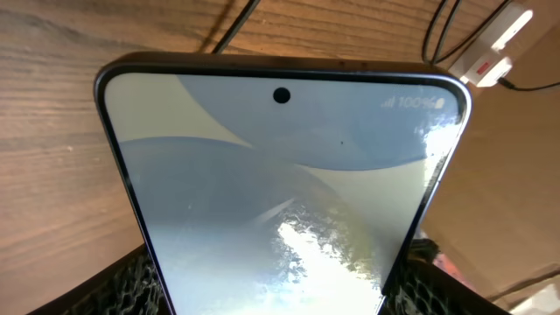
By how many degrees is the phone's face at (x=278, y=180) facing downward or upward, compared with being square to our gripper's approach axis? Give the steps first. Normal (right, down, forward): x=0.00, y=0.53, z=-0.85
Fingers: x=0.01, y=-0.44, z=0.90
Result: Down by 6 degrees.
